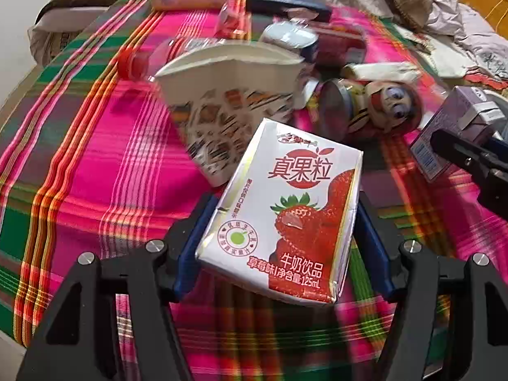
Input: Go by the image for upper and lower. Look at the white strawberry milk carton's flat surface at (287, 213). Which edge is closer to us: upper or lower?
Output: Lower
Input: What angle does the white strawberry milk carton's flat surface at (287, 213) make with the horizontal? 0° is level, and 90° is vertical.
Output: 5 degrees
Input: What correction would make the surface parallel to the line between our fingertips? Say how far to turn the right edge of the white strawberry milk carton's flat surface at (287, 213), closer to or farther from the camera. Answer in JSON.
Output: {"turn": "closer", "degrees": 5}
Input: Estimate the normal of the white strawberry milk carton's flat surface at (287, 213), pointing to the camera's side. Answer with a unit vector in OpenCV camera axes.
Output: [0.01, -0.45, -0.89]
